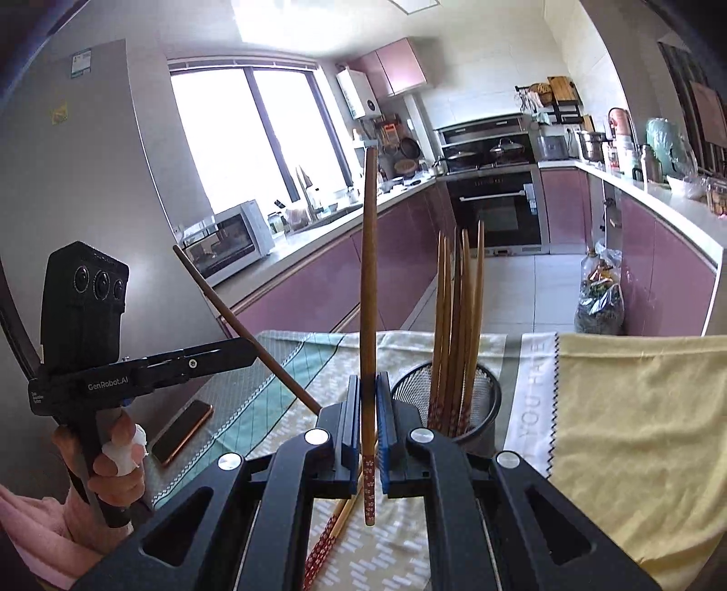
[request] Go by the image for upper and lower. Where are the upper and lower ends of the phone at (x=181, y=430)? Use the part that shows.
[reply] (x=207, y=401) and (x=156, y=460)
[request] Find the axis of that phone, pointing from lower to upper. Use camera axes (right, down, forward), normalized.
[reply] (0.44, -0.52, 0.73)
